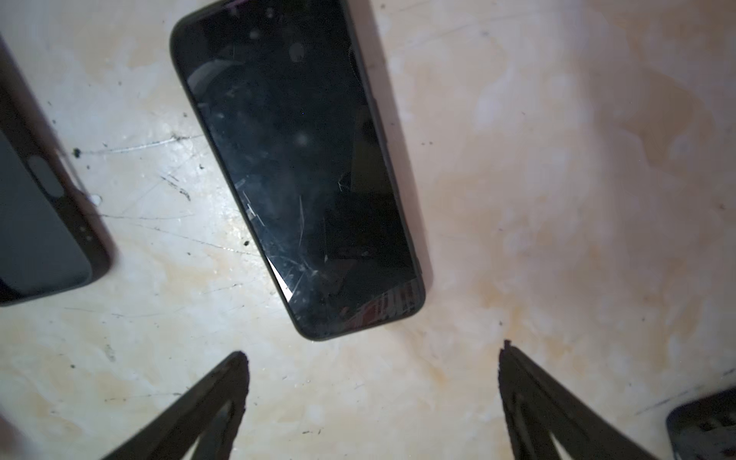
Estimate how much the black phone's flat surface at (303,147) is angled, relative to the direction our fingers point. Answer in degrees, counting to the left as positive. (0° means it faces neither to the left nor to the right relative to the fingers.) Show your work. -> Normal (right, down, forward): x=0.02, y=0.37, z=-0.93
Fingers: x=0.01, y=-0.47, z=0.88
Result: -1
